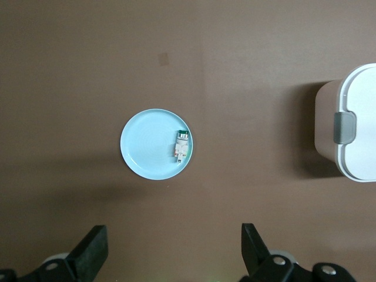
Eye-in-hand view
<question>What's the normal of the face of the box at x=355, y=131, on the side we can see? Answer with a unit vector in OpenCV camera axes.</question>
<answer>[0.03, 0.14, -0.99]</answer>
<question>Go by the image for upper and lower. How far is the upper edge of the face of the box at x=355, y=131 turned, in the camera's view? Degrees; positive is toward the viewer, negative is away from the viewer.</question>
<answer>8</answer>
